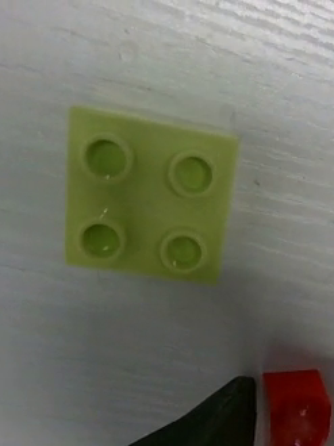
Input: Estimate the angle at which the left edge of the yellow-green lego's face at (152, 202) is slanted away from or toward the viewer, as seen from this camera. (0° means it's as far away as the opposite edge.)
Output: 3 deg away.
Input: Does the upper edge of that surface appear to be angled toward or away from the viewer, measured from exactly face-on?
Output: Toward.
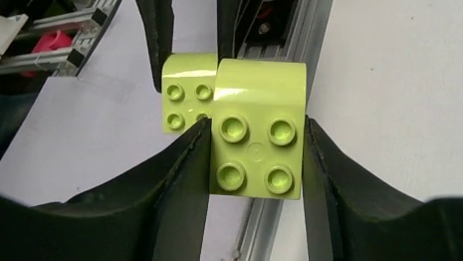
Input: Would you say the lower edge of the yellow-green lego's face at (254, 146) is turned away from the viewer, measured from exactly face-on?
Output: Yes.
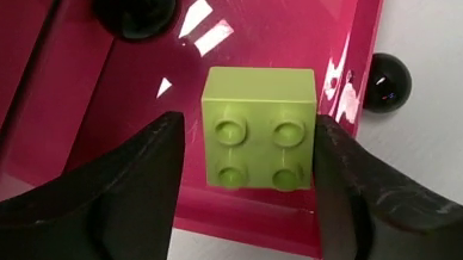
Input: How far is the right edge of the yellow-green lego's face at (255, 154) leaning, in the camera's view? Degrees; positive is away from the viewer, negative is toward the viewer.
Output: -3
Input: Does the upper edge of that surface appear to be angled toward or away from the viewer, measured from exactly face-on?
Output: Toward.
